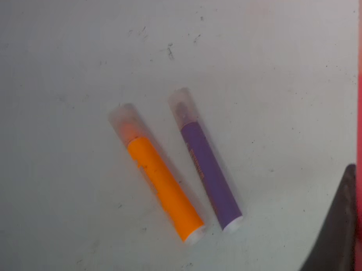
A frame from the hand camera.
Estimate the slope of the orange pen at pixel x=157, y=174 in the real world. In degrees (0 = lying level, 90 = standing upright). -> 1°.
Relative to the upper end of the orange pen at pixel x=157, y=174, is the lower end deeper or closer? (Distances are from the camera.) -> Closer.
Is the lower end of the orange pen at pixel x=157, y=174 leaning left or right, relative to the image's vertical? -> Right.
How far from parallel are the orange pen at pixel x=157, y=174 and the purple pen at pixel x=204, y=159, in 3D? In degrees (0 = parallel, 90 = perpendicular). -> 9°.
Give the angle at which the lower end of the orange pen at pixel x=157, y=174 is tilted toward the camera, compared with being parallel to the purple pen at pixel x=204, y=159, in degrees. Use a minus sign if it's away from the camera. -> 2
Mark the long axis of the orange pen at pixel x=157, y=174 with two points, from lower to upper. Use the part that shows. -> x=198, y=240 and x=117, y=108
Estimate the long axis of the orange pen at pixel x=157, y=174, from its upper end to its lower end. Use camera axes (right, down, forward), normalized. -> (0.49, 0.73, -0.47)
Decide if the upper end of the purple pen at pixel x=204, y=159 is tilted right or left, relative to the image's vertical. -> Left.
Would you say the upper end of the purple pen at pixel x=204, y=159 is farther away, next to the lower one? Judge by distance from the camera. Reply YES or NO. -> YES
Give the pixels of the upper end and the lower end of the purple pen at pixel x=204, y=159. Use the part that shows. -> x=175, y=91 and x=234, y=230
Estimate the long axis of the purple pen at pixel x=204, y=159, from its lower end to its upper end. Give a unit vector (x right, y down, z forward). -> (-0.36, -0.81, 0.46)
